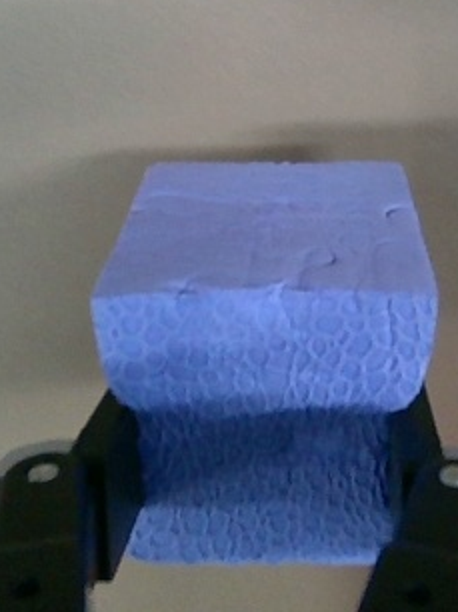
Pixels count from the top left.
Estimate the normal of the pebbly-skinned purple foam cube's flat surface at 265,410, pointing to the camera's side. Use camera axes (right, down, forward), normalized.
(-0.09, 0.49, -0.87)
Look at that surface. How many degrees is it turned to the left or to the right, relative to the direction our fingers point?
right by 1°
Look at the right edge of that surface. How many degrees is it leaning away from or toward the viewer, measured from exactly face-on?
toward by 3°
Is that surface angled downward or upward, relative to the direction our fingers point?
down
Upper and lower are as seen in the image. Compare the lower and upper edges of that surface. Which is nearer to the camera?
upper
